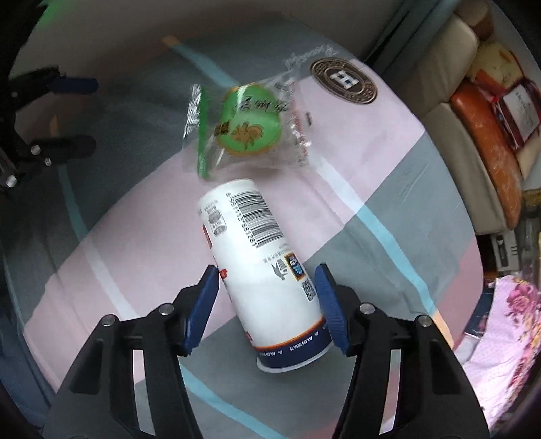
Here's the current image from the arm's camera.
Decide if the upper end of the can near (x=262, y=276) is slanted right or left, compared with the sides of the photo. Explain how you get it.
Ends: upper (x=222, y=184); lower (x=305, y=365)
Result: left
